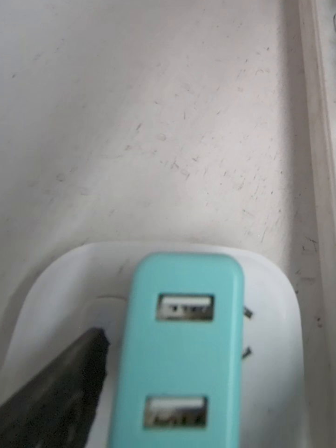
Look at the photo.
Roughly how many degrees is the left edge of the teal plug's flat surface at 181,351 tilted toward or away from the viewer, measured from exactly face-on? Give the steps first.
Normal (right, down, forward): [-0.19, -0.20, -0.96]
Result: 8 deg away
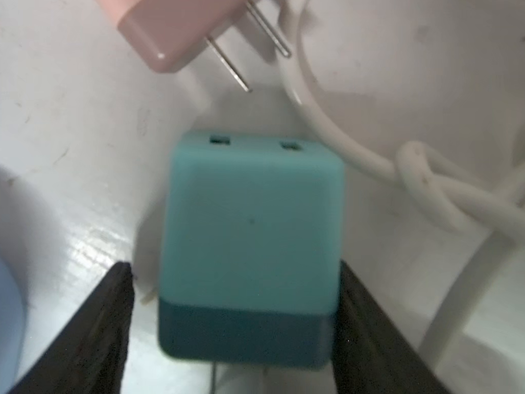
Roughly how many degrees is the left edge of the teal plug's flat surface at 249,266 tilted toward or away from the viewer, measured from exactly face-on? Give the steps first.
Normal (right, down, forward): [0.08, 0.29, -0.95]
Result: 3 deg toward
